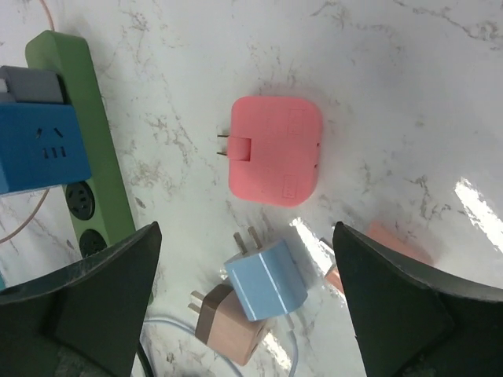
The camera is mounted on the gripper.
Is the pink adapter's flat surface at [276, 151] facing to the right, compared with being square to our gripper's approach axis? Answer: no
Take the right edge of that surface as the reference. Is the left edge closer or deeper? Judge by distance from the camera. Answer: deeper
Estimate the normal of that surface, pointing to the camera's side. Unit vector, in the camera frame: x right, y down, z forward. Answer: (-0.43, 0.19, -0.88)
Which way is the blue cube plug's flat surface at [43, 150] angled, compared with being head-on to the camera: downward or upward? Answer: upward
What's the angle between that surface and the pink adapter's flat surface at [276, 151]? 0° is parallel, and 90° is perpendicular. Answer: 89°
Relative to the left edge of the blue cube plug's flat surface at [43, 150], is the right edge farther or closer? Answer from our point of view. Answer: farther
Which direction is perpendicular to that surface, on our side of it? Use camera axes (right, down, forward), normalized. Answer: (0.87, -0.12, -0.47)
